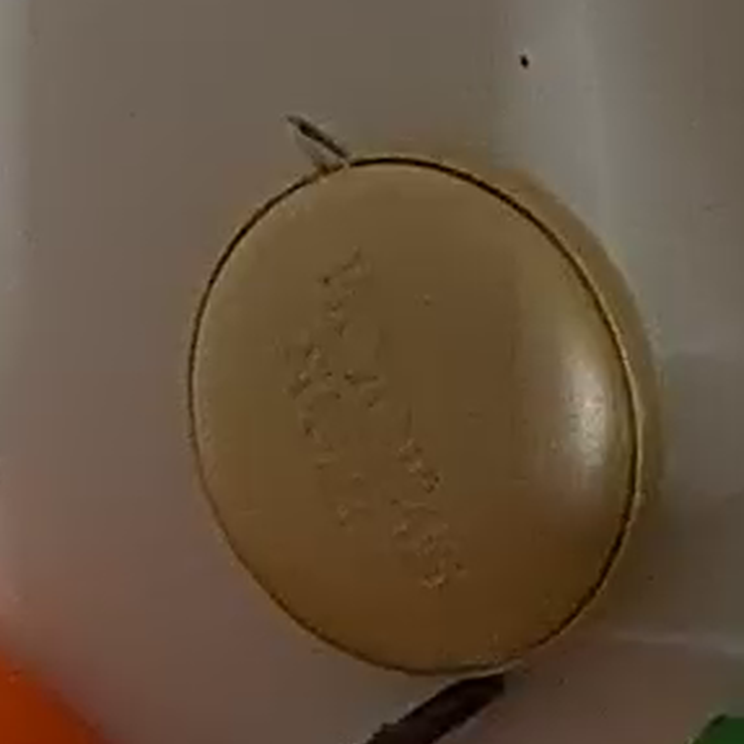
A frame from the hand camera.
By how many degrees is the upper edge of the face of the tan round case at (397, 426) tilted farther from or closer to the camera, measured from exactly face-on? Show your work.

Normal (right, down, forward): [-0.43, 0.15, -0.89]
Result: 12 degrees closer to the camera

